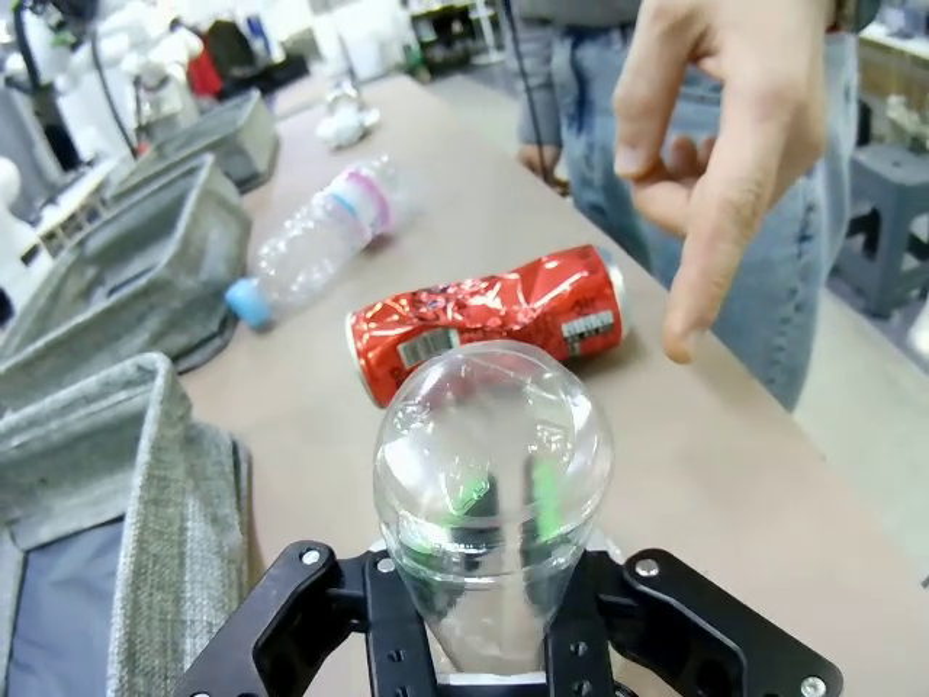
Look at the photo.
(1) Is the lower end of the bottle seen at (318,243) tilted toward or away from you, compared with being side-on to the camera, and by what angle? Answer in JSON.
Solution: {"direction": "toward", "degrees": 14}
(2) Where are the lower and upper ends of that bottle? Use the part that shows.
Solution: (245,321) and (395,168)
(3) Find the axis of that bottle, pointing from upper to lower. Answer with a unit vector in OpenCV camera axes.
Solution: x=-0.62, y=0.74, z=-0.27
